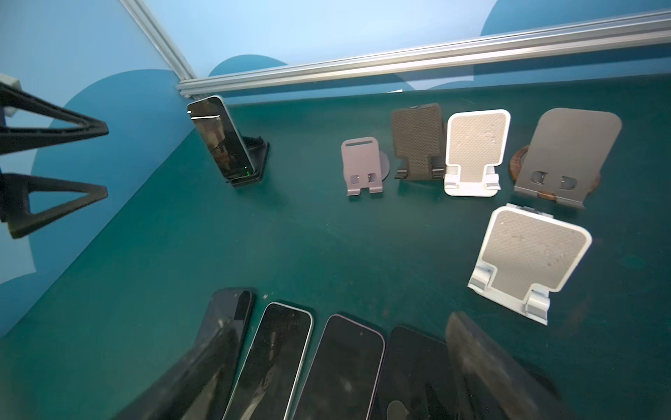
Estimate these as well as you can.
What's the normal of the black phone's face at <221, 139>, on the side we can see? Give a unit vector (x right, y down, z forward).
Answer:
(0.05, 0.58, -0.81)
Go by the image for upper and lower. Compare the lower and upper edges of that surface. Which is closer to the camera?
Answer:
Upper
